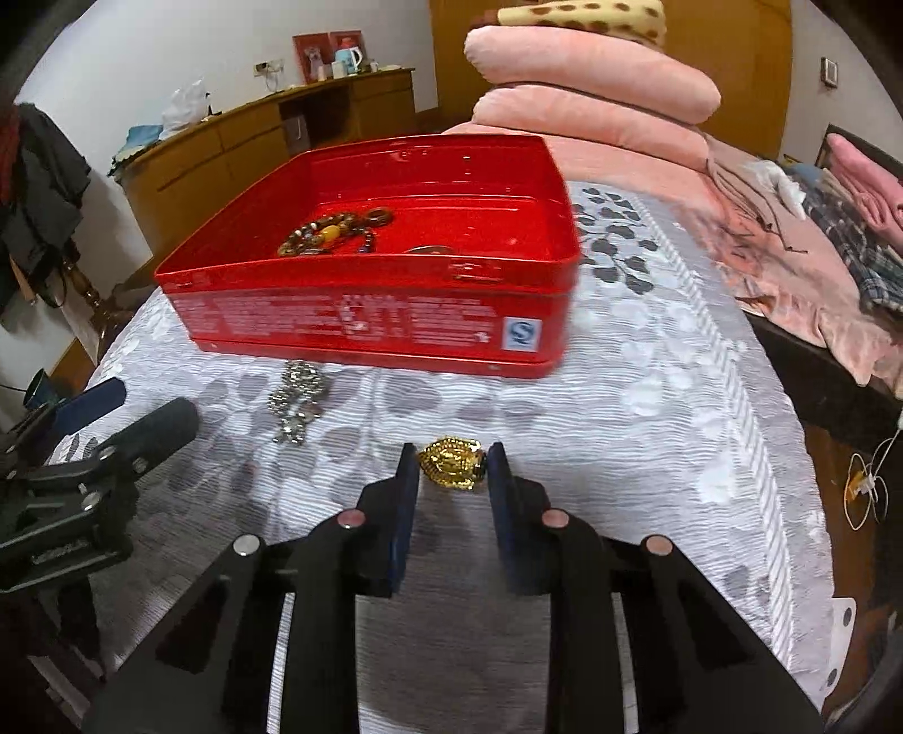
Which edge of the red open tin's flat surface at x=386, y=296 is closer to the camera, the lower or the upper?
the upper edge
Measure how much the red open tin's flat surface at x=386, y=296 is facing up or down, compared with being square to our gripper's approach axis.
36° down
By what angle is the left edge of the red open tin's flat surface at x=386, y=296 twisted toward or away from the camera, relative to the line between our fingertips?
8° away from the camera
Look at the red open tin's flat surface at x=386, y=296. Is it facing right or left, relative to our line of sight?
left
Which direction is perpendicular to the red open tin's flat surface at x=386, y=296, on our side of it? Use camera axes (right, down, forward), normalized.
(-0.15, 0.76, -0.64)
